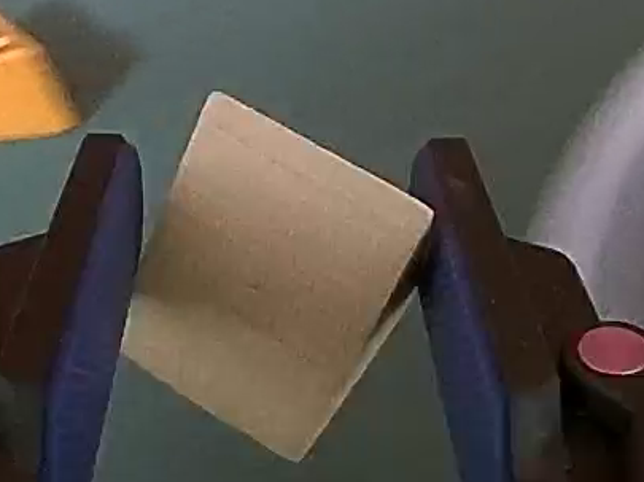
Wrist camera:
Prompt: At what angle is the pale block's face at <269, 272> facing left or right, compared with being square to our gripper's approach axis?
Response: left by 20 degrees

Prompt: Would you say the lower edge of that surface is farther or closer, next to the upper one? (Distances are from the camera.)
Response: farther

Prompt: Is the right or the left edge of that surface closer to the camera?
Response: right

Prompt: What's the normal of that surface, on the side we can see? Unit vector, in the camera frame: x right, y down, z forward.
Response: (-0.26, 0.14, -0.96)

